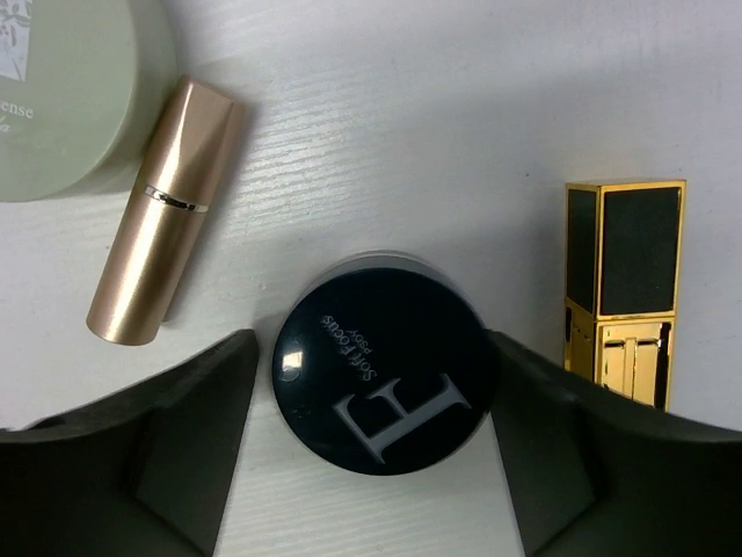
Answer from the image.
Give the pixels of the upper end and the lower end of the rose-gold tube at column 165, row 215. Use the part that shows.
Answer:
column 214, row 89 and column 117, row 343
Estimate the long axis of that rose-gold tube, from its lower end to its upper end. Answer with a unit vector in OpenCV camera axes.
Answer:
x=0.45, y=-0.85, z=-0.25
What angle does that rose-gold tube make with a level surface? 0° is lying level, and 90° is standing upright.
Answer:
2 degrees
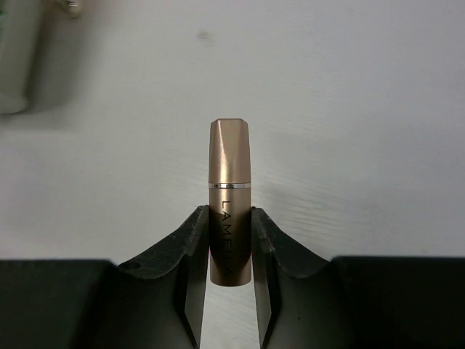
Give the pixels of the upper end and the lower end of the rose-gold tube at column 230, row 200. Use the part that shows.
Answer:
column 229, row 118 and column 231, row 286
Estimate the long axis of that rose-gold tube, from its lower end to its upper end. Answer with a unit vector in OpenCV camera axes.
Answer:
x=-0.01, y=-0.99, z=0.11
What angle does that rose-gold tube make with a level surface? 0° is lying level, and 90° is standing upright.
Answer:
10 degrees
